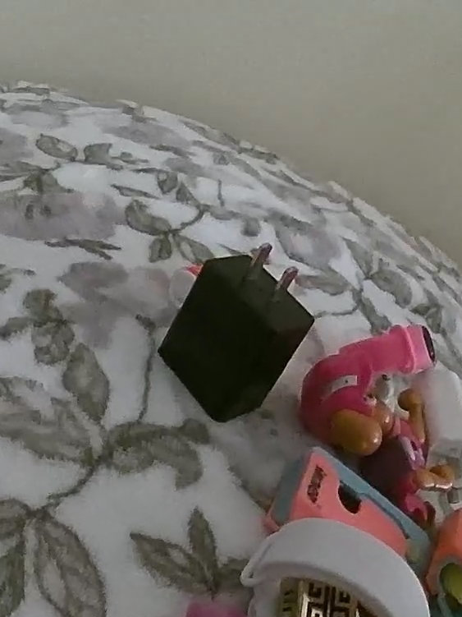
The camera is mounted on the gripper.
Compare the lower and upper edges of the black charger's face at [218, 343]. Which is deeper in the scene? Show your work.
Normal (right, down, forward): x=-0.63, y=0.13, z=-0.76
Result: The lower edge

